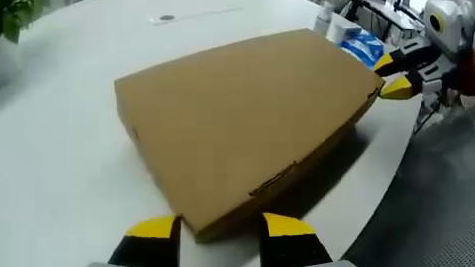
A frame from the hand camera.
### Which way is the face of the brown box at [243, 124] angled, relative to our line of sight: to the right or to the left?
right

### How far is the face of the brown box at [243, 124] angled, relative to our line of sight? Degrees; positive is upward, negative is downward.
39

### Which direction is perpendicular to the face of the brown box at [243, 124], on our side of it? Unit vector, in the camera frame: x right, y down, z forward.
(0.15, -0.59, -0.80)

